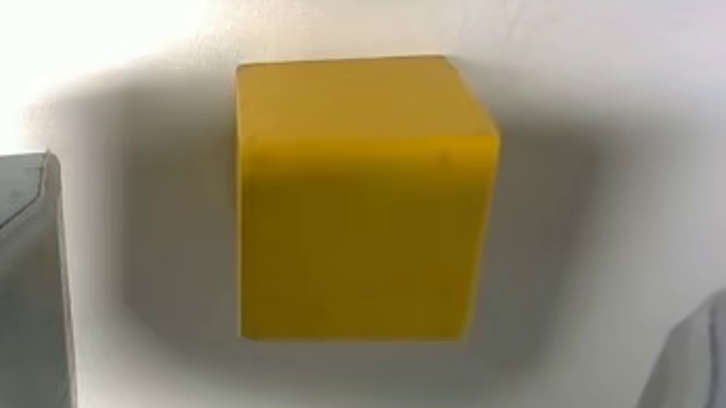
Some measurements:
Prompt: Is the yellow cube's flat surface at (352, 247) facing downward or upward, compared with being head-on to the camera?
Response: down

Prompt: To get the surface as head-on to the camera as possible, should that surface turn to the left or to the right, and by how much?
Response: turn it left by 9°

